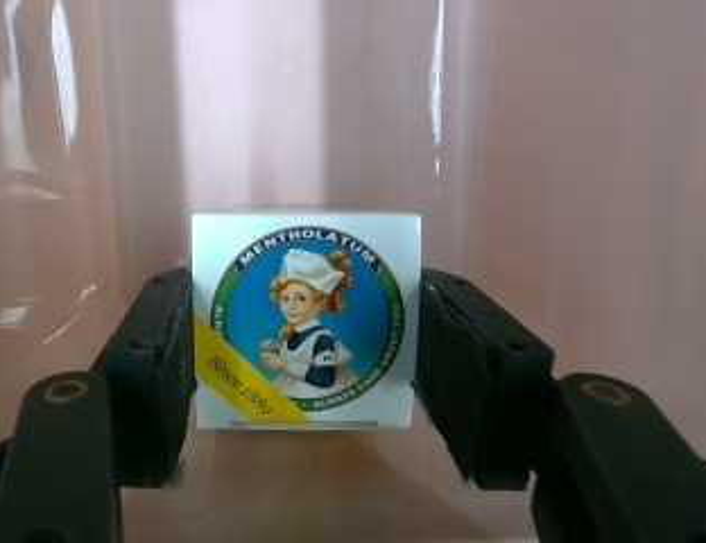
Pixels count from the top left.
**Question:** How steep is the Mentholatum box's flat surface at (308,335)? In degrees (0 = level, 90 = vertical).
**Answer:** 5 degrees

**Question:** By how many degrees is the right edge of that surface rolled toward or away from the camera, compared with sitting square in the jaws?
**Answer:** toward the camera by 1 degree

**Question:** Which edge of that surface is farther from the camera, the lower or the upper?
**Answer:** the lower edge

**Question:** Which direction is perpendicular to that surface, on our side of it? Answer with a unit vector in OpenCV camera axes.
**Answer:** (0.18, 0.11, -0.98)

